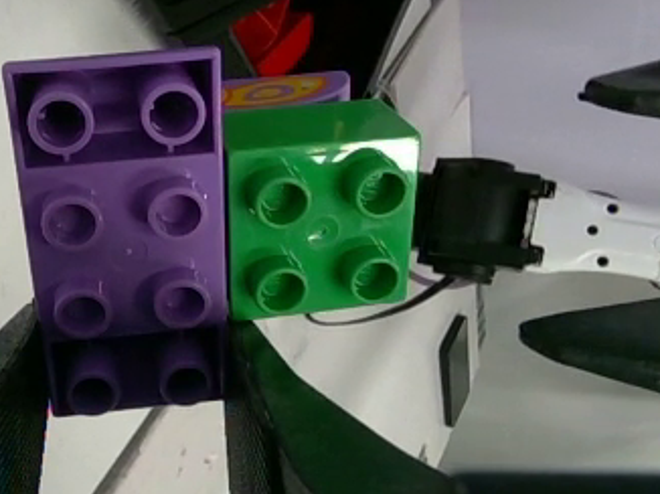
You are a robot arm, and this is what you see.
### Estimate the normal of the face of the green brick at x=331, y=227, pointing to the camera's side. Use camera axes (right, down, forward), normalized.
x=0.29, y=0.47, z=-0.83

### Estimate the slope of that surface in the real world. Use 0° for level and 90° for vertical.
48 degrees

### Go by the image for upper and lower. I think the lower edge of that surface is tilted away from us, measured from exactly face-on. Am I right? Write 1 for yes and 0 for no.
1

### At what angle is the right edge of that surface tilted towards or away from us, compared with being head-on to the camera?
19 degrees away from us

